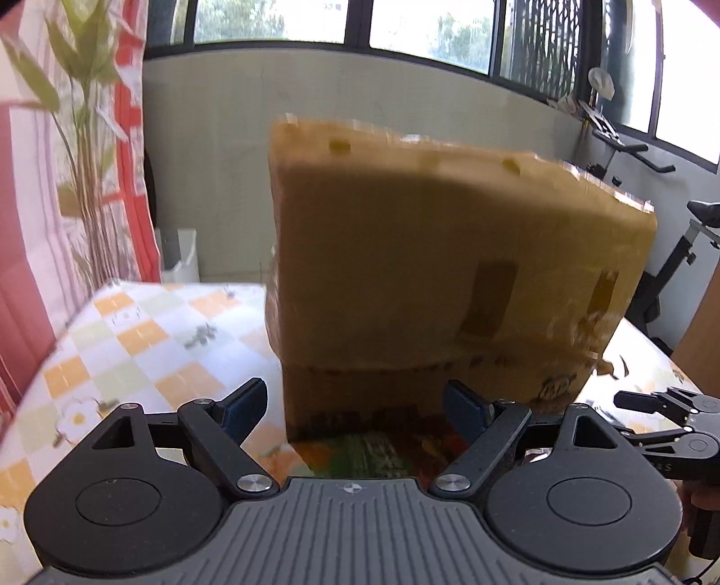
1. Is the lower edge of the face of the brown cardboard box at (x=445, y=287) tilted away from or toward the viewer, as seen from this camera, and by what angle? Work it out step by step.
Normal (right, down, forward): [0.15, 0.52, -0.84]
Result: away by 33°
